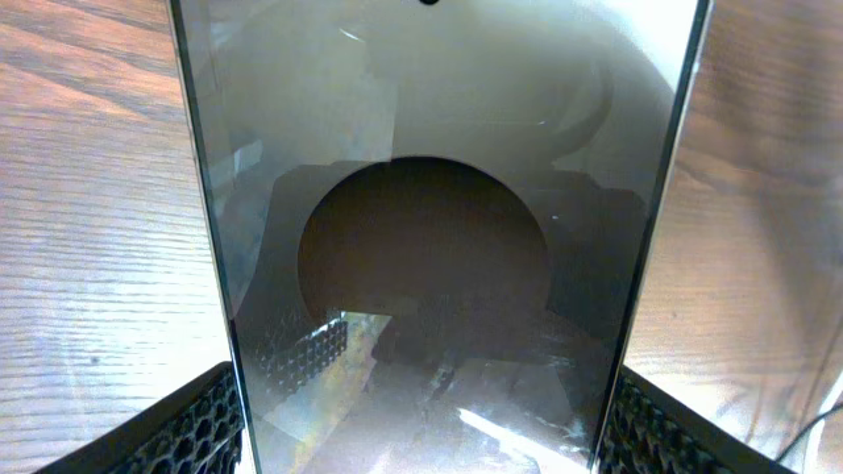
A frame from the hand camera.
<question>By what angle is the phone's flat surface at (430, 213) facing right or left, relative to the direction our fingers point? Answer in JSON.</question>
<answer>{"direction": "left", "degrees": 1}</answer>
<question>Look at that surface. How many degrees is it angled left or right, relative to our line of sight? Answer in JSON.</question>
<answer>{"direction": "none", "degrees": 0}</answer>
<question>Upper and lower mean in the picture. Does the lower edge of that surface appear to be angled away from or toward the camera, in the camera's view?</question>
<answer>away</answer>
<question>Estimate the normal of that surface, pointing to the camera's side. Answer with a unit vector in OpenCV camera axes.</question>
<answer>(-0.02, 0.34, -0.94)</answer>
